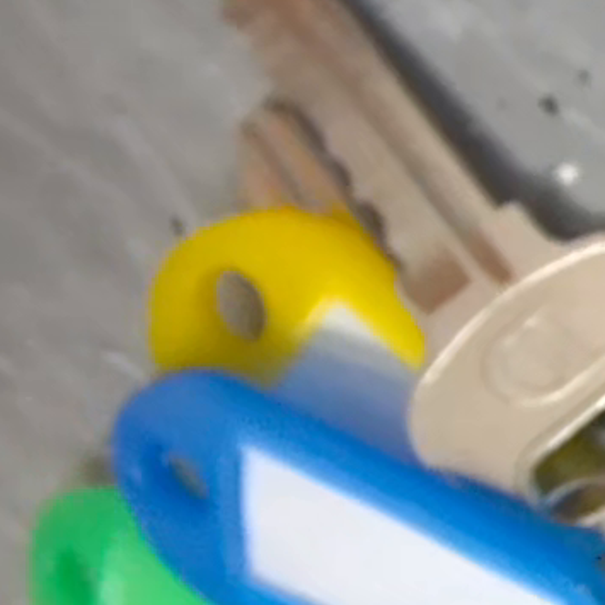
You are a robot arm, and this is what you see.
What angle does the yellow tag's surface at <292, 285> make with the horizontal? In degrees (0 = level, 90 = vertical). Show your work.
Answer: Normal (right, down, forward): [-0.79, 0.11, -0.60]
Up: [-0.75, 0.27, -0.60]
Result: 9 degrees.
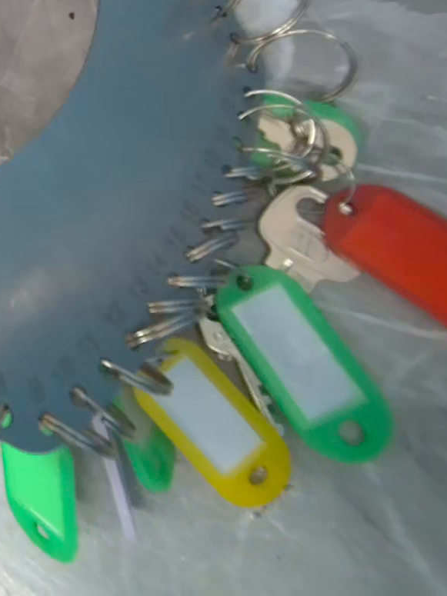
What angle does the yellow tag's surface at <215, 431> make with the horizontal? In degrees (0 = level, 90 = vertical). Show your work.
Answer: Normal (right, down, forward): [0.42, 0.17, -0.89]
Up: [0.20, 0.03, -0.98]
Result: 16 degrees.
